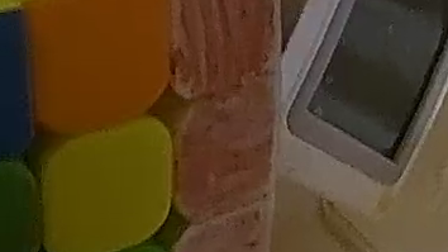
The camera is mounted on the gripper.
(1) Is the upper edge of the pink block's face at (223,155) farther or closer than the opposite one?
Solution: closer
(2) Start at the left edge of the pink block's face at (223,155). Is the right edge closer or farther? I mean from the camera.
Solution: farther
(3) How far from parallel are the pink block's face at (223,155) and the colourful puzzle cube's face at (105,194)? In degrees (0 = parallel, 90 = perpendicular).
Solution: 1 degree
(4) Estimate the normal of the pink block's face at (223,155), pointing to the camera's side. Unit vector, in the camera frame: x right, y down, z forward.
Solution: (0.54, 0.38, -0.75)
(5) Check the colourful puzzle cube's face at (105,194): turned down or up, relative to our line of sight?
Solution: down
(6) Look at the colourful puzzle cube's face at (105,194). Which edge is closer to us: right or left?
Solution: left
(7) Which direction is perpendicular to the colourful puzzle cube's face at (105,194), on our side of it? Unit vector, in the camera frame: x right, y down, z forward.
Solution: (0.55, 0.37, -0.75)
